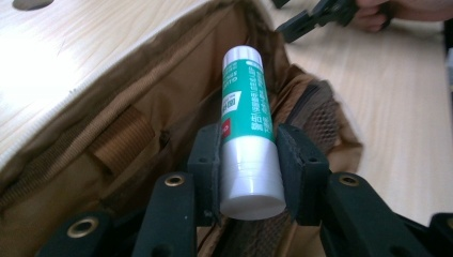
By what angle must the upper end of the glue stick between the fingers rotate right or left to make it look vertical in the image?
Turn it right by 2°.

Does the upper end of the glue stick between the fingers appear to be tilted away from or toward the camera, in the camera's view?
Away.

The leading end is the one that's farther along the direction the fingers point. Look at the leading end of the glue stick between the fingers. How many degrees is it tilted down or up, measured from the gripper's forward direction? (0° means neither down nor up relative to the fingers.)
Up by 39°.

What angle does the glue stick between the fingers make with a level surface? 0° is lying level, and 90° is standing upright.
1°.

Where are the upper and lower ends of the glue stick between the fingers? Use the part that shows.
(243, 45) and (250, 220)

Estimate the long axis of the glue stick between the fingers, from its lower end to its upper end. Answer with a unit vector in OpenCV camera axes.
(0.01, -0.83, 0.55)

